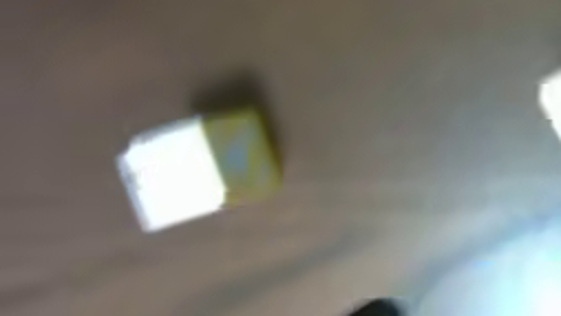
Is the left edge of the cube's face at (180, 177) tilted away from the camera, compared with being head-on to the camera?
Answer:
Yes.
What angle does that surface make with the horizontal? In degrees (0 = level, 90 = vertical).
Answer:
1 degree.
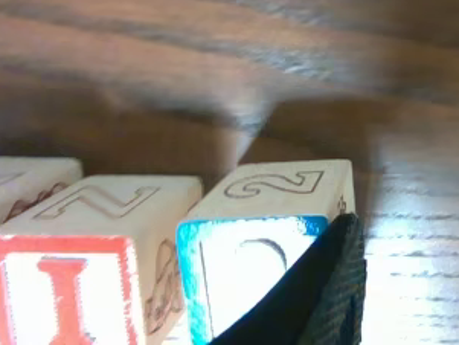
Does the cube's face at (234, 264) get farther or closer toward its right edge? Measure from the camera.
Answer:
Closer.
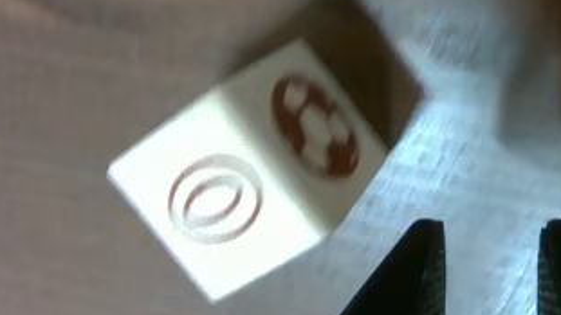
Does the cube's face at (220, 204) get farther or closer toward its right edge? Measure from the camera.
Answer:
Closer.
